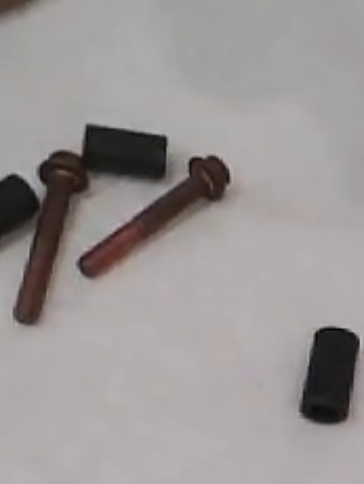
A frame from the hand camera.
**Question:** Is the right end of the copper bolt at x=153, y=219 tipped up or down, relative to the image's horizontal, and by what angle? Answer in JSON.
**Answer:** {"direction": "up", "degrees": 37}

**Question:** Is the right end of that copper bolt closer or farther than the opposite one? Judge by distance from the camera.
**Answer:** Farther

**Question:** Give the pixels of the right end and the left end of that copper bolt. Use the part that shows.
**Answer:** x=225, y=165 and x=81, y=272

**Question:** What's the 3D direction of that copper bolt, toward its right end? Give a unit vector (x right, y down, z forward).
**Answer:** (0.72, -0.55, 0.43)

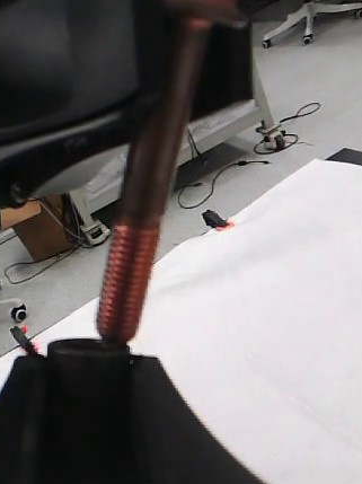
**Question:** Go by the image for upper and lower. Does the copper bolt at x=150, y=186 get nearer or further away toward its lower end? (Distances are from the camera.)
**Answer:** Further away

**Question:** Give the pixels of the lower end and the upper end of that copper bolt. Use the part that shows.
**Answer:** x=110, y=341 and x=194, y=17

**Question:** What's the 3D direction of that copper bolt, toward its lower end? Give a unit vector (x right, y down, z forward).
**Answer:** (-0.26, 0.89, 0.38)

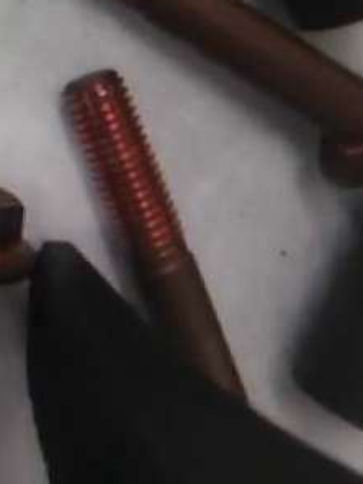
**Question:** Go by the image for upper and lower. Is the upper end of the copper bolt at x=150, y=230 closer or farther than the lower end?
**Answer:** Closer

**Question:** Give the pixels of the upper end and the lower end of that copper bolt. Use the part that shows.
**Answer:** x=85, y=77 and x=224, y=404

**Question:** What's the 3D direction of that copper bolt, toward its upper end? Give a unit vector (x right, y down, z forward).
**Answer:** (-0.34, -0.88, -0.33)

